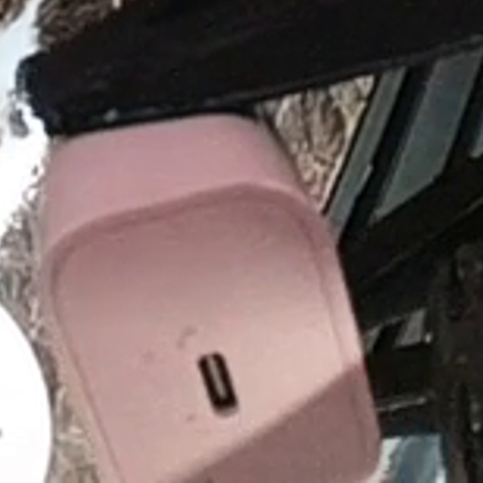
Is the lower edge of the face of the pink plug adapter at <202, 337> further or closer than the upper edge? further
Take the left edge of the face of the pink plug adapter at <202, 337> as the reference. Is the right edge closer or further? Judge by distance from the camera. further
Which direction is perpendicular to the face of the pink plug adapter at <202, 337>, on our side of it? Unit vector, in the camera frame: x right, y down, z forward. x=0.17, y=0.42, z=-0.89
